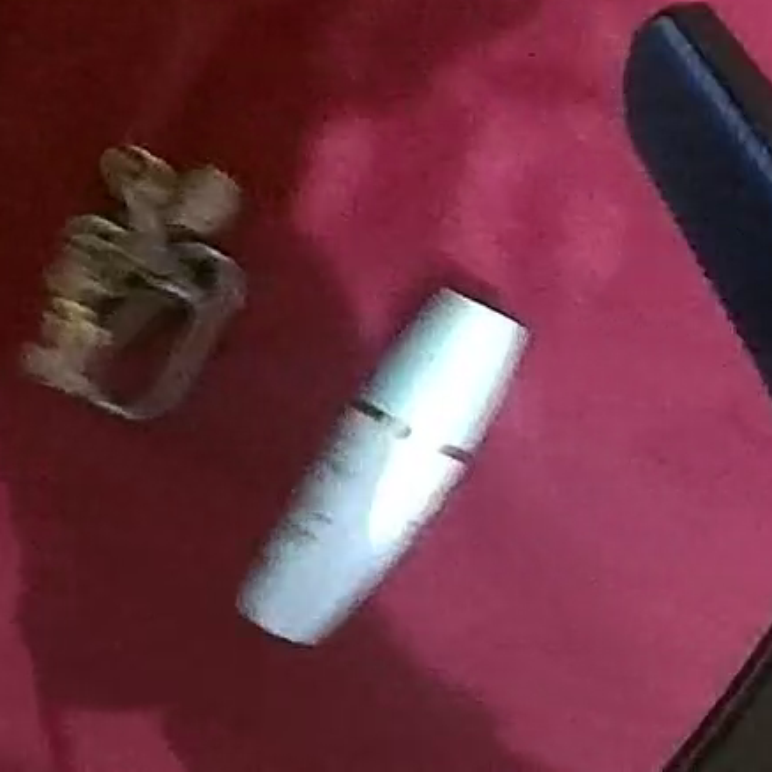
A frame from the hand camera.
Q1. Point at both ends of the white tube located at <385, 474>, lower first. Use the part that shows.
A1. <270, 634> and <489, 306>

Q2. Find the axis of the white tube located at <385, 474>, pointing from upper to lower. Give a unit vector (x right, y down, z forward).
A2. [-0.49, 0.87, 0.06]

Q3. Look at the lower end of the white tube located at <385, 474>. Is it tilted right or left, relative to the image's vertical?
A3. left

